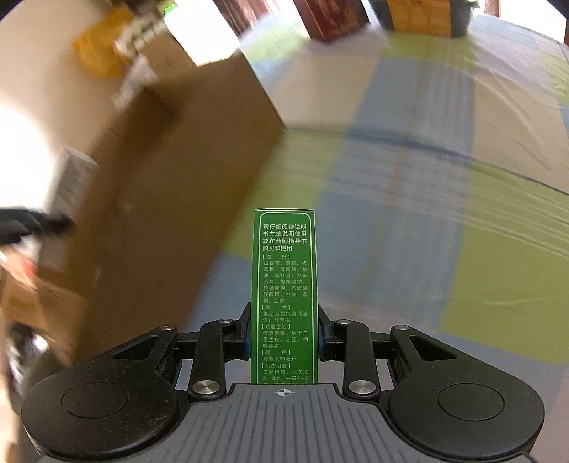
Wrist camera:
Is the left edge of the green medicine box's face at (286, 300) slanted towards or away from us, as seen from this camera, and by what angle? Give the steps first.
Normal (right, down, forward): (0.02, -0.35, -0.94)
Result: 2 degrees towards us
